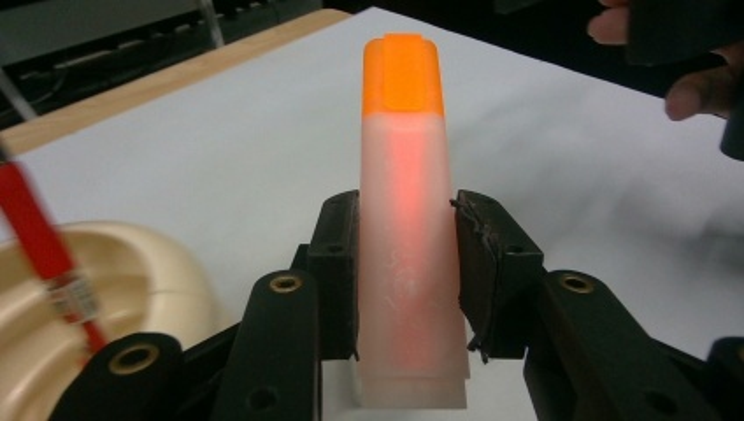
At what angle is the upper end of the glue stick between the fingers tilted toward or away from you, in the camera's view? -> 25 degrees away from me
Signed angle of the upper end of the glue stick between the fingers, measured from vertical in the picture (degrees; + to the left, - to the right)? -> 1
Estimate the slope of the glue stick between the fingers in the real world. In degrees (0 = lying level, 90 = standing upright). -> 21 degrees
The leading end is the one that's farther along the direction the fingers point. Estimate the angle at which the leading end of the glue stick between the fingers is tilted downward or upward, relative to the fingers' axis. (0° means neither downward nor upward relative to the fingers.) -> 51 degrees upward
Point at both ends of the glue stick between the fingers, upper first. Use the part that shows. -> (402, 34) and (408, 407)
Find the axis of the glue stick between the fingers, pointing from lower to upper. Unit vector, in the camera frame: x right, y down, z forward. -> x=0.02, y=-0.93, z=0.36
